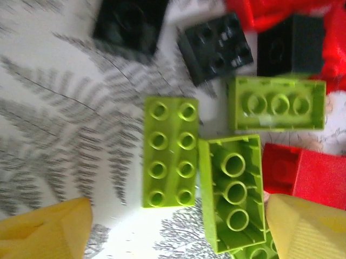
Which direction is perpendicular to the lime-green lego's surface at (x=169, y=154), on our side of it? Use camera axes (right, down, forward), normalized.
(0.14, 0.01, -0.99)
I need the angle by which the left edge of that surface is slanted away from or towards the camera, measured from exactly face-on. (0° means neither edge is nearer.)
7 degrees towards.
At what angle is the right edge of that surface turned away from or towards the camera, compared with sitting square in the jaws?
9 degrees away.
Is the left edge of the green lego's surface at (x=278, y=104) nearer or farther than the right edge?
Nearer.
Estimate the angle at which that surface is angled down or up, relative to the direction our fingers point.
18 degrees up.
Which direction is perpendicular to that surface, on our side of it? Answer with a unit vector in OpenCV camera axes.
(0.14, 0.13, -0.98)
